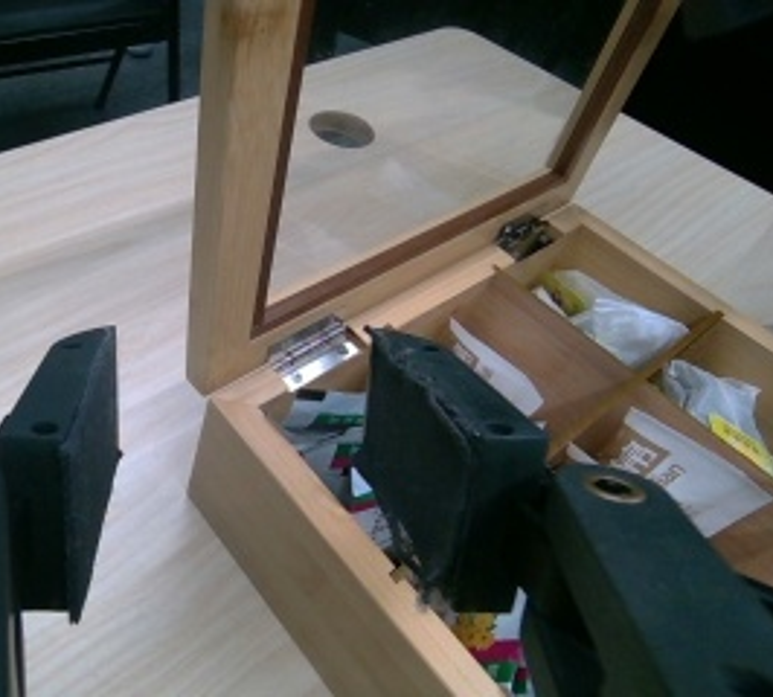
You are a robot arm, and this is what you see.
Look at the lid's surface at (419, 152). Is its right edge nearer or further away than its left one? further away
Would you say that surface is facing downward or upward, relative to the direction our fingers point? down
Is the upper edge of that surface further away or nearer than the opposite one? nearer
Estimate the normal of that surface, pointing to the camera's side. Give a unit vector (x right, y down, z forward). (0.76, 0.41, -0.50)
